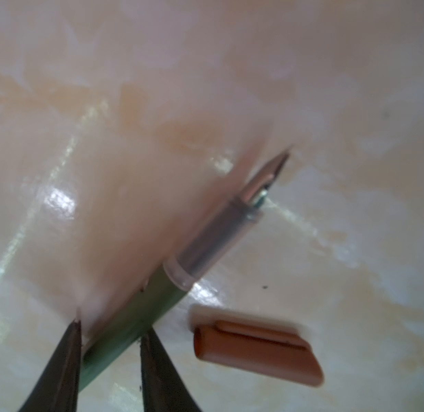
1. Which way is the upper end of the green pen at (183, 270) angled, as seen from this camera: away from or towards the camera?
Towards.
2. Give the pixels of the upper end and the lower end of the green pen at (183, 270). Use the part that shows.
(296, 154) and (74, 381)
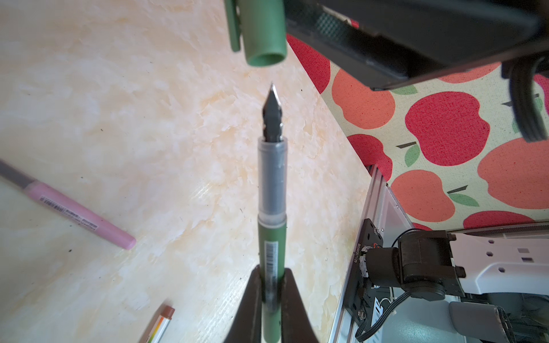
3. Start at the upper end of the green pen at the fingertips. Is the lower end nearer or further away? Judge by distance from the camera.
Further away.
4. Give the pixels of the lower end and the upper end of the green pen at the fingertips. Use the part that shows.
(272, 342) and (270, 84)
